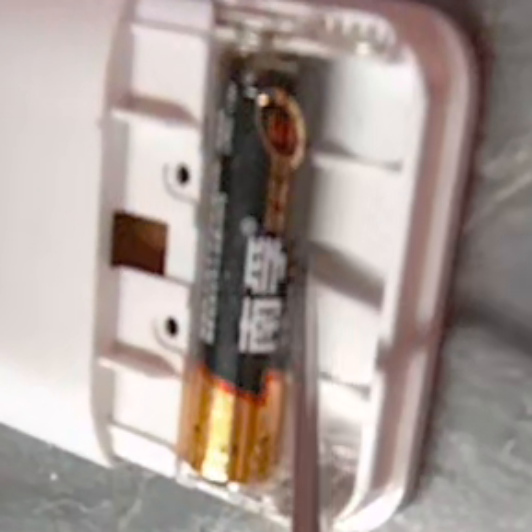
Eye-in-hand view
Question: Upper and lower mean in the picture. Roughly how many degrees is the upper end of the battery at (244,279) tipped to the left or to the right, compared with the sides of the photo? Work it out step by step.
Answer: Ends: upper (264,57); lower (225,485)
Result: To the right by 5 degrees.

